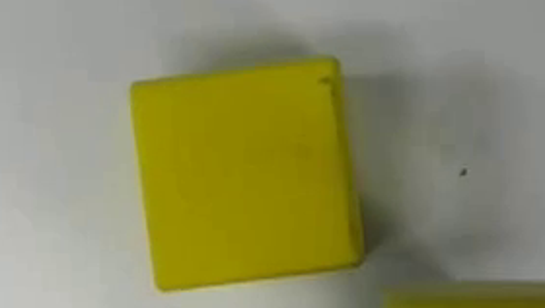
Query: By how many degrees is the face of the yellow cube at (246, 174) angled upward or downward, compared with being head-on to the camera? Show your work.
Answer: Normal (right, down, forward): [-0.08, -0.05, -1.00]
Result: 2° up
